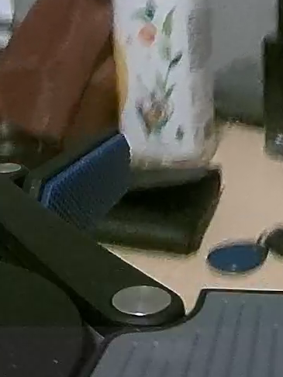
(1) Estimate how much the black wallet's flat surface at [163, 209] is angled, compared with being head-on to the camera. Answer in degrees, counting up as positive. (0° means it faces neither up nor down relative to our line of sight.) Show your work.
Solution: Normal (right, down, forward): x=-0.05, y=-0.85, z=-0.53
Result: 56
